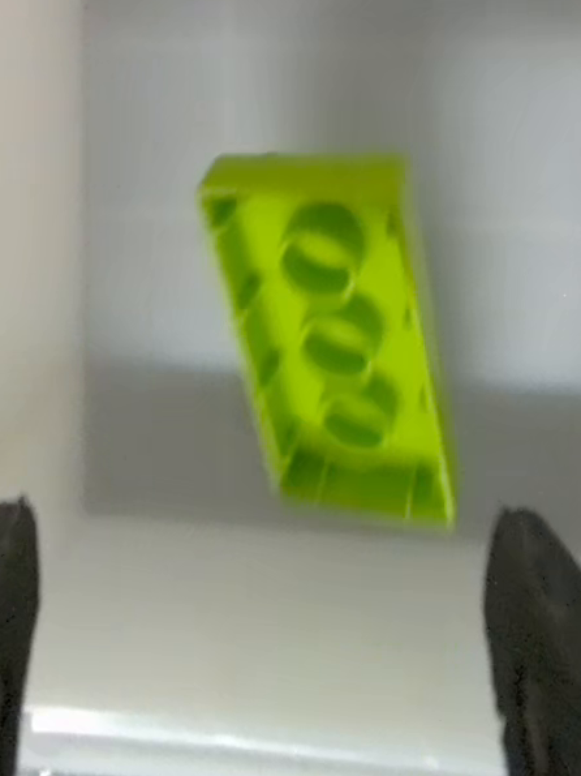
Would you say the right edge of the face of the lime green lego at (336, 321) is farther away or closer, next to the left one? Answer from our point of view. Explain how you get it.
Normal (right, down, forward): x=-0.17, y=0.64, z=-0.75
Result: closer
